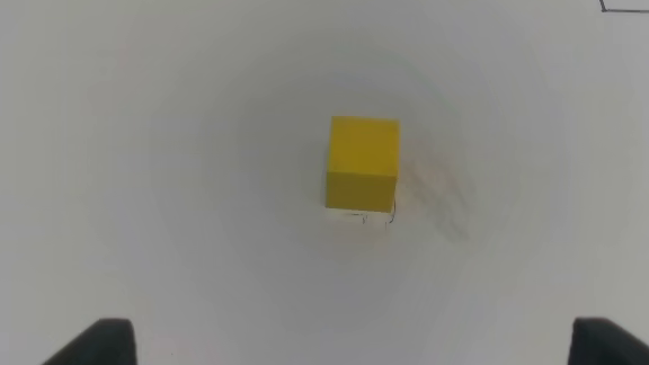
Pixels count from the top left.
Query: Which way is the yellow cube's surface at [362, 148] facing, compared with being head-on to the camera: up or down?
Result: Up
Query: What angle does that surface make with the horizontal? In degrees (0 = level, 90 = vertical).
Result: 2°
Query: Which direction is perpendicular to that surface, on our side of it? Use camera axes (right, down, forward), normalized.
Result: (-0.03, -0.52, -0.85)
